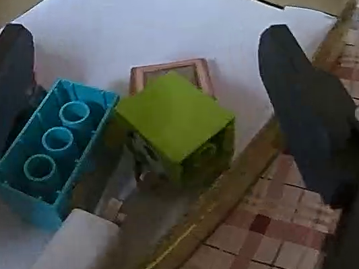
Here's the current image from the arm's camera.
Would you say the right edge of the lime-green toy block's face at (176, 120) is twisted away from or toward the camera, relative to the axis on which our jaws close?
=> toward
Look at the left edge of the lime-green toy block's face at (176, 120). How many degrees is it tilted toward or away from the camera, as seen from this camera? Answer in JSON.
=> {"direction": "away", "degrees": 8}
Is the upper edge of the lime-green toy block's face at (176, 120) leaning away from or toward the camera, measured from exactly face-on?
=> away
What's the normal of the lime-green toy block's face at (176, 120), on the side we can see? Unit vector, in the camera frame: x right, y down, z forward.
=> [-0.11, -0.54, -0.84]
